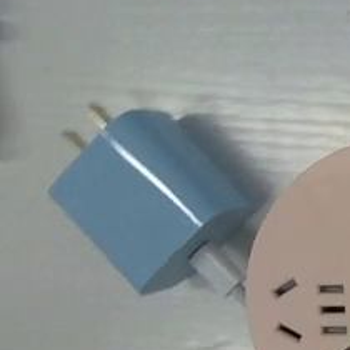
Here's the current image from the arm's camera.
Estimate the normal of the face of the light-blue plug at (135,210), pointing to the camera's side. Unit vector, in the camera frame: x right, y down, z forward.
[-0.60, 0.05, -0.80]
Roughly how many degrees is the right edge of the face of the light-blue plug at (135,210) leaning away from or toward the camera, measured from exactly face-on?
39 deg toward.
